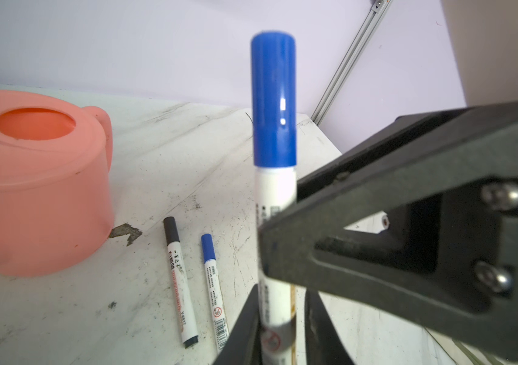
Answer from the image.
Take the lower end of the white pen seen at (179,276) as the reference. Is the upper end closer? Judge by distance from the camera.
No

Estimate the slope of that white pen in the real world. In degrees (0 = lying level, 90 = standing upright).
1 degree

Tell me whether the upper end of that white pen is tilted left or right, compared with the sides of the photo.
Left

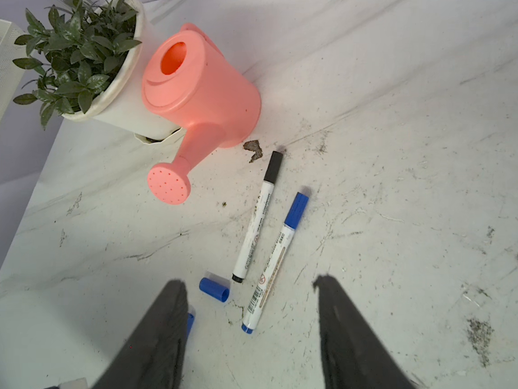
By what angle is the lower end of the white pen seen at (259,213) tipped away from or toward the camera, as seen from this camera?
Away from the camera by 3 degrees

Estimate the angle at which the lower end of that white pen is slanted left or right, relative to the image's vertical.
Left by 18 degrees

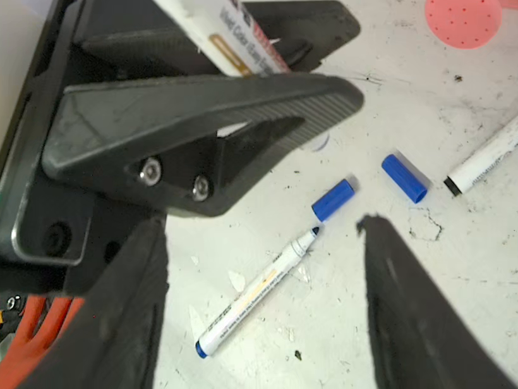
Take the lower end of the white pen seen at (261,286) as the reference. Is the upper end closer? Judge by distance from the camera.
Yes

